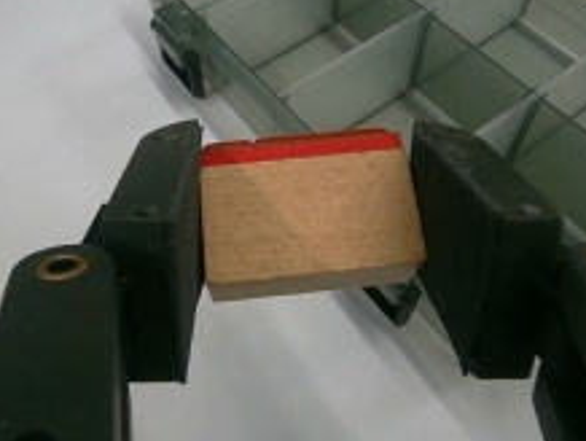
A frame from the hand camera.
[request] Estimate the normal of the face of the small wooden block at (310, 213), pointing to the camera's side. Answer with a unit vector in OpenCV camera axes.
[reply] x=0.06, y=-0.26, z=-0.96
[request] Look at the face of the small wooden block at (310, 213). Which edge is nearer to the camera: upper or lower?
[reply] lower
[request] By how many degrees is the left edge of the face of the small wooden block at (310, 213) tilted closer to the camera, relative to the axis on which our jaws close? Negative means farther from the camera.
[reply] 0
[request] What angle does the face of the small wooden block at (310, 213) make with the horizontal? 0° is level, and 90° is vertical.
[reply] 14 deg
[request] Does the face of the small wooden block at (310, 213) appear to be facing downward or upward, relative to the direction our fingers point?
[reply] up
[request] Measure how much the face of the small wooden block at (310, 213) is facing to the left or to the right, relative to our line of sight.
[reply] 5 deg right
